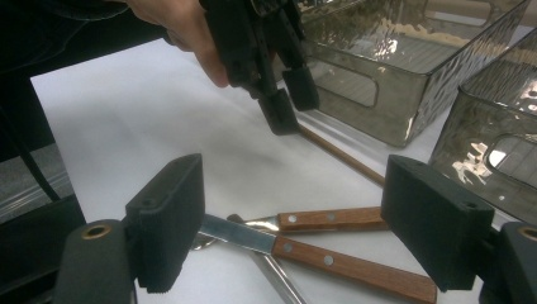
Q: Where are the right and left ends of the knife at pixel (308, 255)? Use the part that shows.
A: (435, 293) and (202, 223)
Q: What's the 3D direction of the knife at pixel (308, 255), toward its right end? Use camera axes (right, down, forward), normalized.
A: [0.93, 0.18, -0.32]
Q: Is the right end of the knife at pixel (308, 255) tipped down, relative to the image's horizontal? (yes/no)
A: Yes.
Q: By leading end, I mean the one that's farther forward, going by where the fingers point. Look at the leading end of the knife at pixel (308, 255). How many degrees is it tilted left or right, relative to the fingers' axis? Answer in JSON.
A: {"direction": "left", "degrees": 69}
